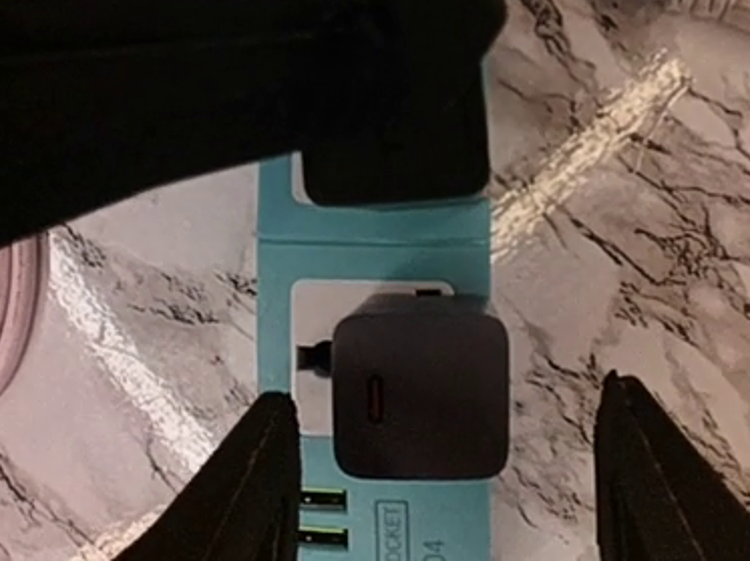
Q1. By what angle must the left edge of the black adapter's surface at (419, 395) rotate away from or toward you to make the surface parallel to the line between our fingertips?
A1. turn it toward me by 4°

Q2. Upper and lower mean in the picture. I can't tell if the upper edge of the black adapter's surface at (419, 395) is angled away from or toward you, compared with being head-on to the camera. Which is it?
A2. toward

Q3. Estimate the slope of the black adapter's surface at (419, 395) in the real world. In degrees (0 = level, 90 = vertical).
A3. 3°

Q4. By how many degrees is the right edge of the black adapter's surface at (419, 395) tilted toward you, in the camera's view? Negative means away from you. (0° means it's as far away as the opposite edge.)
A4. 5

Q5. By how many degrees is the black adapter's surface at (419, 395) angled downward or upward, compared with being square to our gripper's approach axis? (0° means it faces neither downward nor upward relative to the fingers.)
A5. up by 39°

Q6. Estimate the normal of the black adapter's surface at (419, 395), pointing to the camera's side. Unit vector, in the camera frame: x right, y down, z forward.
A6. x=-0.15, y=0.08, z=-0.99

